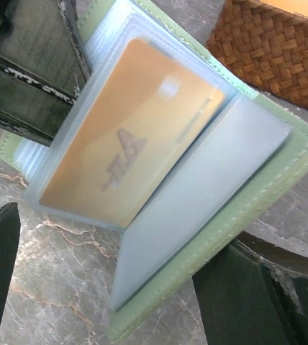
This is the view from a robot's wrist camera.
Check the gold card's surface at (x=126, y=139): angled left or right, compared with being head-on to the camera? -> right
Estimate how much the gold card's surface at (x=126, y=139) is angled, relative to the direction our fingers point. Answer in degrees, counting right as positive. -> 14
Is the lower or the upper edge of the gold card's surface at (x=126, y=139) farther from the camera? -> lower
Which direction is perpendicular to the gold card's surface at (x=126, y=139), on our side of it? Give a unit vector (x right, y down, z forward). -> x=0.36, y=0.51, z=-0.78
